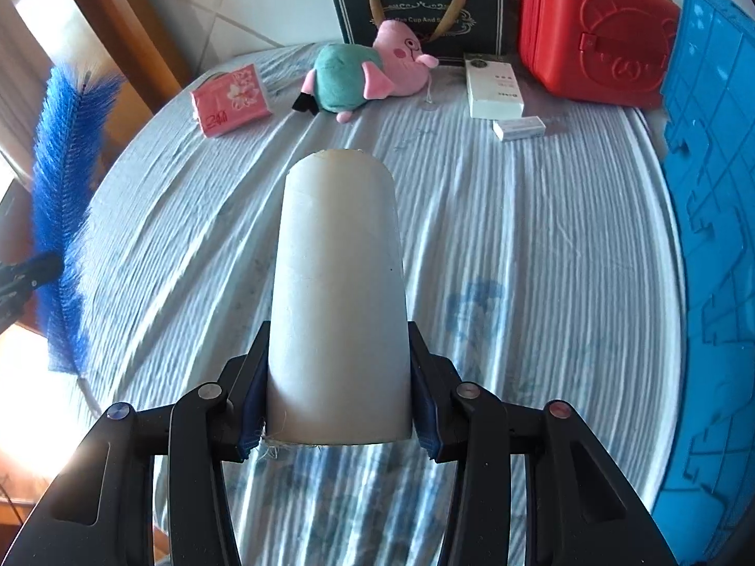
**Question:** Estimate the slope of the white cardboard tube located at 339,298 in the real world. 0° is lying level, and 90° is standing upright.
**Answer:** 1 degree.

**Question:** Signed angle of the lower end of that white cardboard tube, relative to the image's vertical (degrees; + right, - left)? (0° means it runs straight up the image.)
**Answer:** 0

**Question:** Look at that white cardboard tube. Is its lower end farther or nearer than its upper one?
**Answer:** Nearer.

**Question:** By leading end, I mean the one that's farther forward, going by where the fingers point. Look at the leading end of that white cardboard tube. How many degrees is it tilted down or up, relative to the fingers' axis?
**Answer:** Up by 45 degrees.

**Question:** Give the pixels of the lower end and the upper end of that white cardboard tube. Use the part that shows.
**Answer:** 338,446 and 339,149

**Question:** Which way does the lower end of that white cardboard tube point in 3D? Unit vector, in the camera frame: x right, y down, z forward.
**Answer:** (0.05, 0.92, -0.39)

